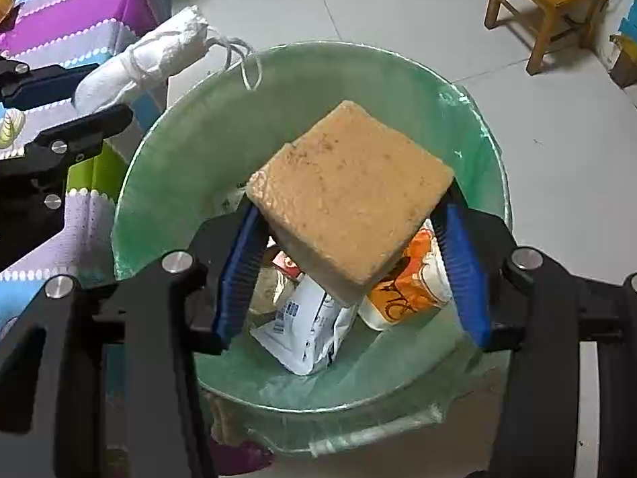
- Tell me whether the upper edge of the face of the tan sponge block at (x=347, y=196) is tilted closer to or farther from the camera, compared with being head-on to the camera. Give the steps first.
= Normal (right, down, forward): x=0.02, y=-0.28, z=-0.96
Result: farther
